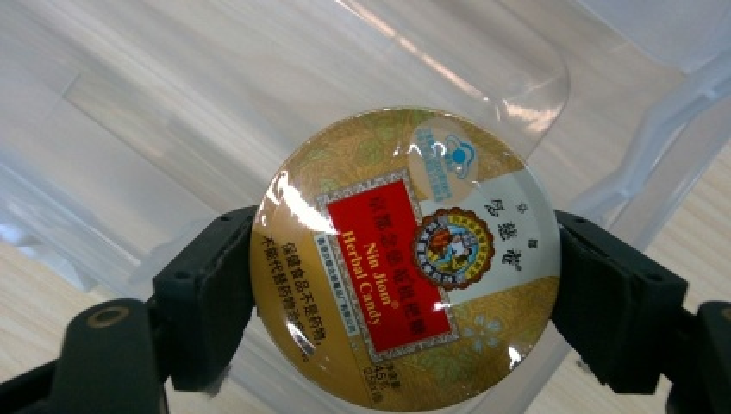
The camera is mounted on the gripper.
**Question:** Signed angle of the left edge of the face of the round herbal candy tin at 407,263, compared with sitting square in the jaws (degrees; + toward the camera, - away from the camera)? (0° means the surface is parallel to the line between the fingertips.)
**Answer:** -1

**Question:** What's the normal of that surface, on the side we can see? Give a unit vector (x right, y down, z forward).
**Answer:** (-0.01, 0.01, -1.00)

